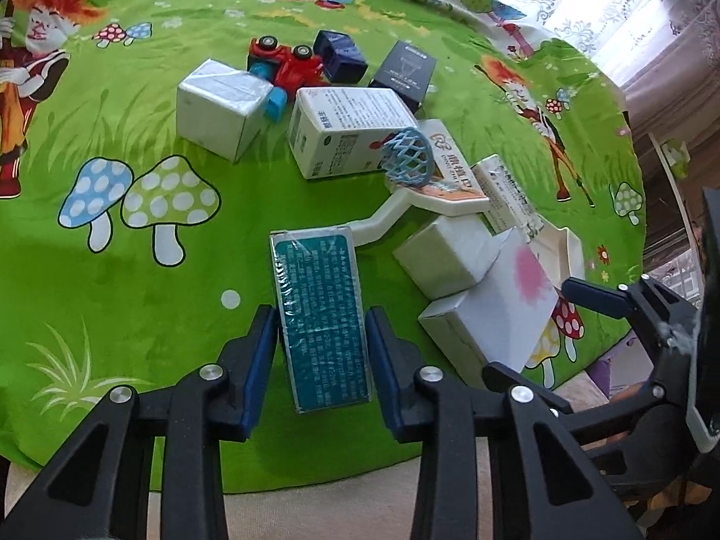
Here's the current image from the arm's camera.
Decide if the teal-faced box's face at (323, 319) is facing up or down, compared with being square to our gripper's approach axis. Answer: up
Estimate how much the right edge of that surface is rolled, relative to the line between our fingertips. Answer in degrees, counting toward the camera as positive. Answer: -6
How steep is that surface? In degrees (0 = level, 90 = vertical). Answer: 15°
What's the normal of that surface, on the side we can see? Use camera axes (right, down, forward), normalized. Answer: [0.25, -0.07, -0.97]
